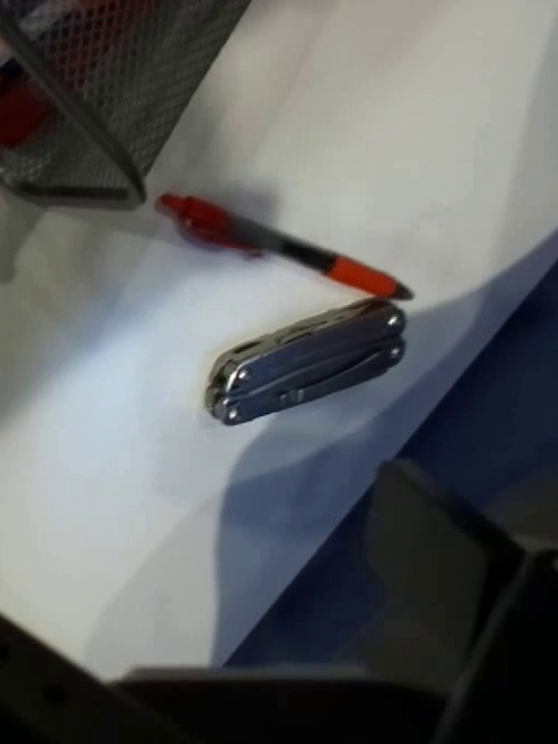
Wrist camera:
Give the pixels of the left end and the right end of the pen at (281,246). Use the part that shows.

(157,202) and (413,294)

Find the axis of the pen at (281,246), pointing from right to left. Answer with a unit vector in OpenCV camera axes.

(-0.71, -0.21, -0.67)

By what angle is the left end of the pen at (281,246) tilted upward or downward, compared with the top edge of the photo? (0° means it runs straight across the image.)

Up by 20°.

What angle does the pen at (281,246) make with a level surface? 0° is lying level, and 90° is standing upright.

1°.

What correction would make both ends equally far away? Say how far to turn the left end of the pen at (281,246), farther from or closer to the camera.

Turn it farther from the camera by 40°.

